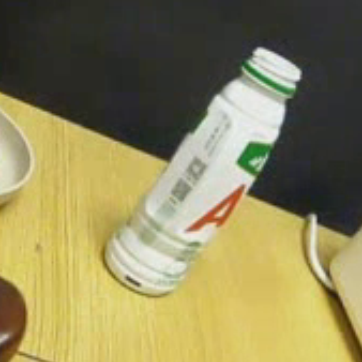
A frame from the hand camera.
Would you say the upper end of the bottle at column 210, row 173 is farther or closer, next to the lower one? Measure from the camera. closer
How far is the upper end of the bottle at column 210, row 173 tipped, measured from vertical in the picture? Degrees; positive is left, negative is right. -34
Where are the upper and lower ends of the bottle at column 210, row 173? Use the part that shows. column 282, row 56 and column 127, row 285
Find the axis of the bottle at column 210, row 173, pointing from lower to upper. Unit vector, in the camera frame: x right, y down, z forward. (0.51, -0.83, -0.22)
